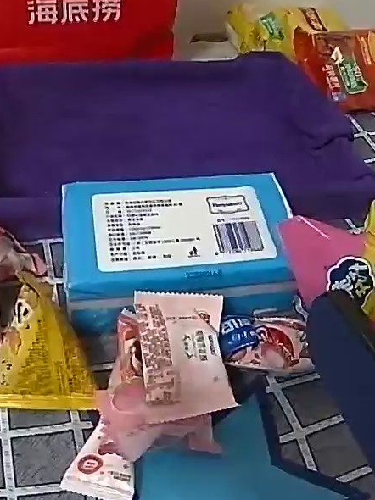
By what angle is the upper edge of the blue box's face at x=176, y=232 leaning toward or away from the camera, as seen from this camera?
40 deg away

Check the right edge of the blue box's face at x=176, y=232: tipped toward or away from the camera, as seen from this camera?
away

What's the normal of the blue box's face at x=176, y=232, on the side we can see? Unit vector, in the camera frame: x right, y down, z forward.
x=0.14, y=-0.61, z=-0.78

